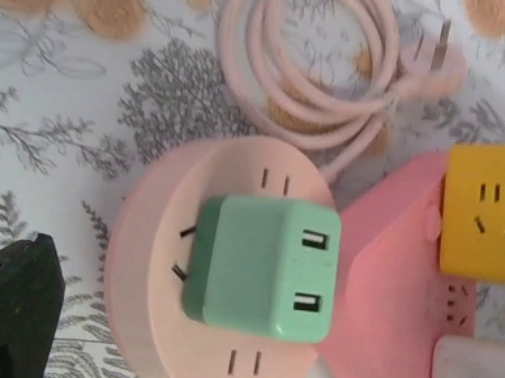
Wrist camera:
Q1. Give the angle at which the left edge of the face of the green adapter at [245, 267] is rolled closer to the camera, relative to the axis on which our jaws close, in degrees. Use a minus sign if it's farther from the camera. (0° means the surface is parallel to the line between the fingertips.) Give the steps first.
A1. Normal (right, down, forward): (-0.70, -0.22, -0.68)
Line between the fingertips: (1.00, 0.00, -0.09)
Result: -39

